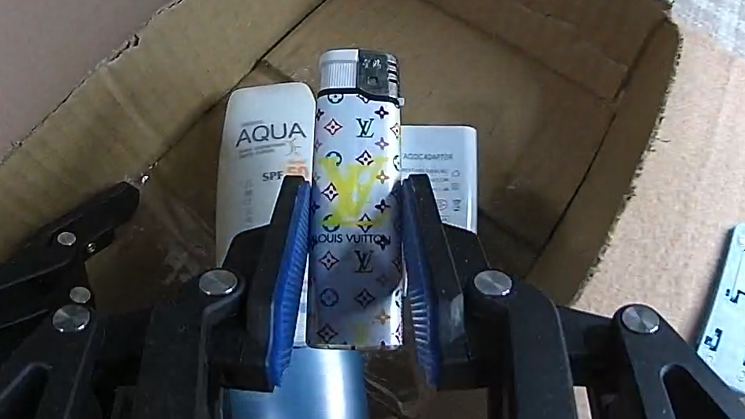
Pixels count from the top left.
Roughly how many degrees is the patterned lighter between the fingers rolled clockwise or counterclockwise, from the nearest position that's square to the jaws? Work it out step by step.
Ends: upper <358, 50>; lower <351, 349>
Axis, lower to upper (right, down, forward): [0.01, -0.99, 0.13]
Fingers: [-0.04, -0.53, 0.85]
Result: 2° CW.
